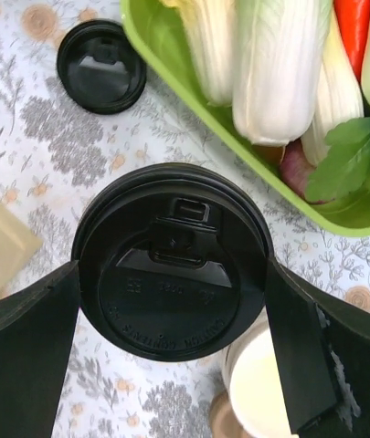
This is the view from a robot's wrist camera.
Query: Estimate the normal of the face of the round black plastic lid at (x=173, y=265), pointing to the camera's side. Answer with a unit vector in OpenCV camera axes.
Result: [0.05, 0.32, -0.95]
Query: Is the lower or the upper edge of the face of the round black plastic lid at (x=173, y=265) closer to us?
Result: Upper
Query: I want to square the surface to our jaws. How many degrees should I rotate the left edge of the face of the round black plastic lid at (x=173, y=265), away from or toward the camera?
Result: Turn it 2° away from the camera
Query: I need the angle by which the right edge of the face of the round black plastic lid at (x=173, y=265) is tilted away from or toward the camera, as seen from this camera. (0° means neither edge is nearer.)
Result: 1° away
